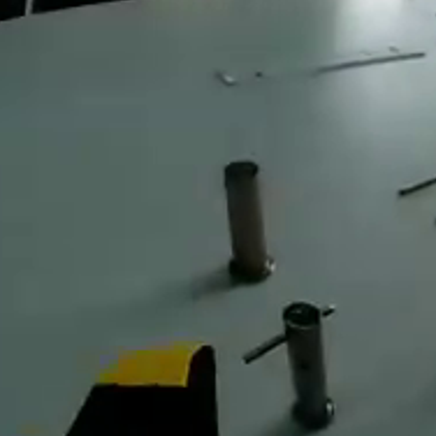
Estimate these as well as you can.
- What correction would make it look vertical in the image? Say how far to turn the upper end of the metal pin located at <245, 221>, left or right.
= turn it 6° right
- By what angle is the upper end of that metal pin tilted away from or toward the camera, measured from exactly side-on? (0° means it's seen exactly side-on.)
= 36° toward the camera
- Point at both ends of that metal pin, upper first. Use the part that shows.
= <240, 161> and <253, 282>
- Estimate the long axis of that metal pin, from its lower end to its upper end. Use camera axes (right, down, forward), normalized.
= [-0.10, -0.82, -0.57]
